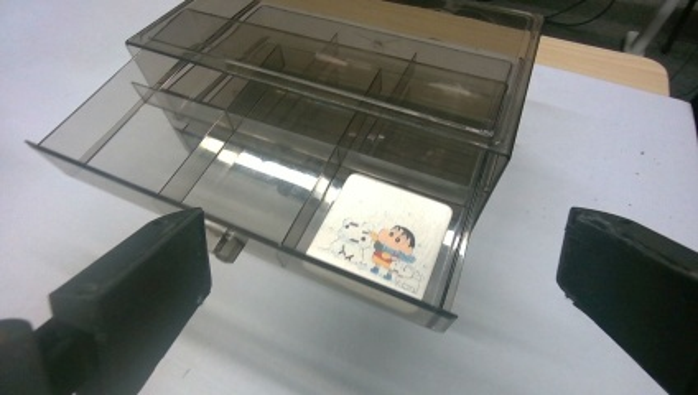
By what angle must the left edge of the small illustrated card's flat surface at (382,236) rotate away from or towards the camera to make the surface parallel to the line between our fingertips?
Turn it towards the camera by 4°.
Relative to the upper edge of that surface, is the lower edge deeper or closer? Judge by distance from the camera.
Closer.
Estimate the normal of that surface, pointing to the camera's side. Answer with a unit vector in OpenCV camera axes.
(-0.05, -0.50, -0.87)
